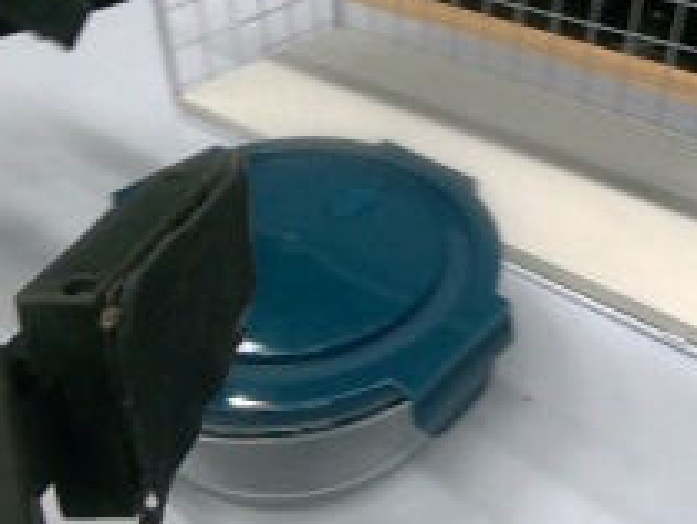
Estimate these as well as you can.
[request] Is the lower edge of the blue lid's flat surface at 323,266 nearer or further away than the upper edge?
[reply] Nearer
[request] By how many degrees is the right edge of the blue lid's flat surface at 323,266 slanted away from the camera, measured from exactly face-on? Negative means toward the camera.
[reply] -6
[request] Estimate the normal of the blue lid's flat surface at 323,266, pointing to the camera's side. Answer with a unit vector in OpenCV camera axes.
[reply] x=-0.05, y=-0.74, z=-0.67
